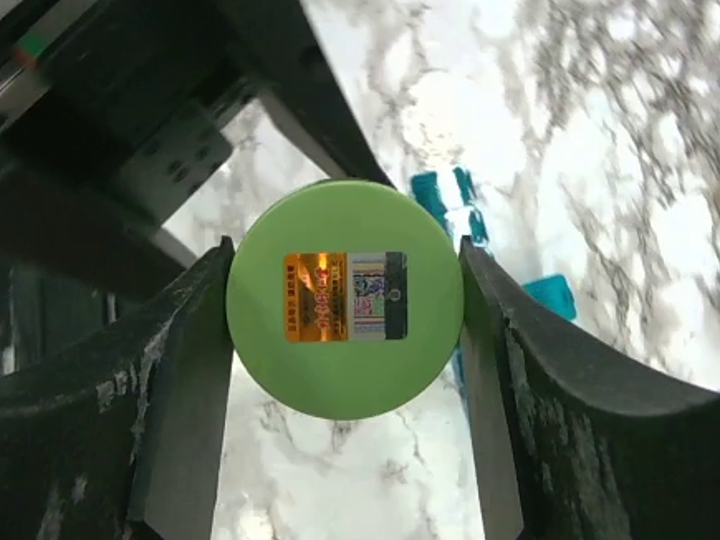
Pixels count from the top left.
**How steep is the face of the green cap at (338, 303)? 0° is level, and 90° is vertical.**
18 deg

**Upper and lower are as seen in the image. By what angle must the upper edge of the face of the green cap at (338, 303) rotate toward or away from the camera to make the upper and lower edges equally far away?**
turn it away from the camera by 11 deg

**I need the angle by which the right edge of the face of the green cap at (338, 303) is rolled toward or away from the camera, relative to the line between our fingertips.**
away by 4 deg

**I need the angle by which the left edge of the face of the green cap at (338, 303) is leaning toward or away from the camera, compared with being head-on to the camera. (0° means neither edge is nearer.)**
0 deg

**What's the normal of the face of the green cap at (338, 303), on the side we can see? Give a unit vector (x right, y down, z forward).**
[0.04, 0.14, -0.99]

